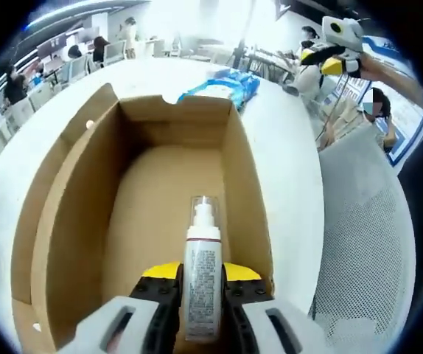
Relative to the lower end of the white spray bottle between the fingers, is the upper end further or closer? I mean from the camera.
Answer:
Further
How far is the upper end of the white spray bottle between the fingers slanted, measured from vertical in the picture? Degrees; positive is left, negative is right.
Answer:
-1
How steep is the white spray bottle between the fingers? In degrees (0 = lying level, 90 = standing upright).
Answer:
12°
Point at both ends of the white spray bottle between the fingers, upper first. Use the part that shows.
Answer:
(204,196) and (201,342)
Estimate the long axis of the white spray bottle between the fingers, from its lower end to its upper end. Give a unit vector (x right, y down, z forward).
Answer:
(-0.02, -0.67, 0.74)
